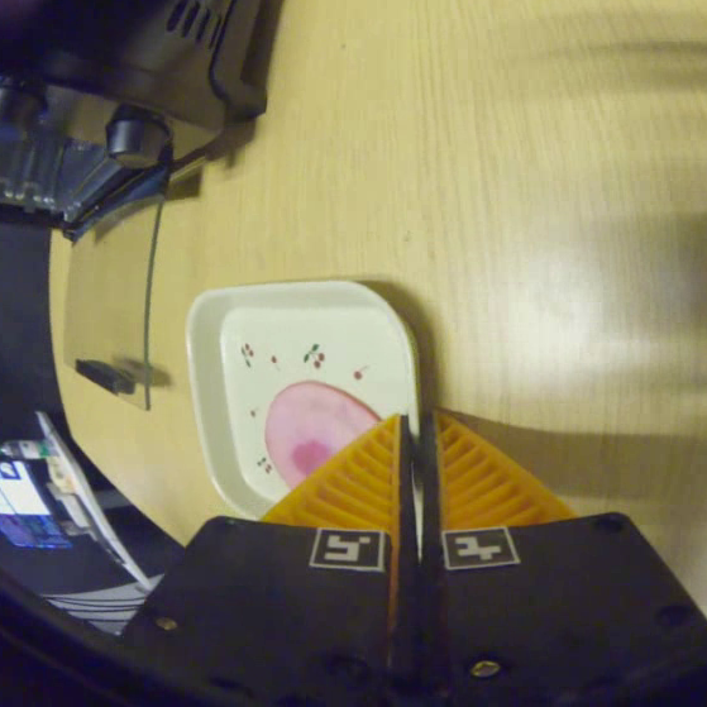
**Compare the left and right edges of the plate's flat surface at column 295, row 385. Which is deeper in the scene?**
the left edge

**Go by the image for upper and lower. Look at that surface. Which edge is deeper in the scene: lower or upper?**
the lower edge

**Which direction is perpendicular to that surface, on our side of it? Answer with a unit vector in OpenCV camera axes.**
(-0.62, 0.12, -0.78)

